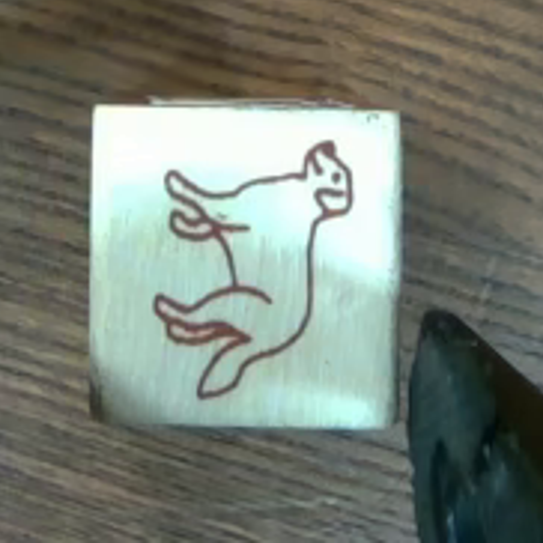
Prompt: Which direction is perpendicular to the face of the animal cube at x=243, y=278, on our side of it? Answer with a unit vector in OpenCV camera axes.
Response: (0.08, 0.21, -0.98)

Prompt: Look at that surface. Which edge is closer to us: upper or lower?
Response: Upper

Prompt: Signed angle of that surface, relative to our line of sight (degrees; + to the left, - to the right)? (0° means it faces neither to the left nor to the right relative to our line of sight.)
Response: -3

